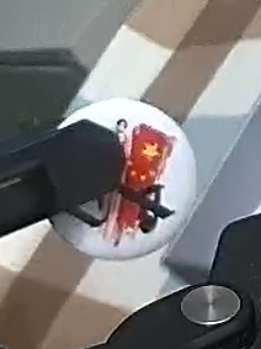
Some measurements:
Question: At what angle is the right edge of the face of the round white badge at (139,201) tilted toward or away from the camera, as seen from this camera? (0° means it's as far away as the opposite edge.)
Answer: Away by 6°.

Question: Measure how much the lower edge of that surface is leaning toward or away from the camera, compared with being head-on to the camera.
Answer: Away by 13°.

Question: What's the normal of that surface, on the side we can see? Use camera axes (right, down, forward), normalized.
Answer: (0.09, 0.20, -0.98)

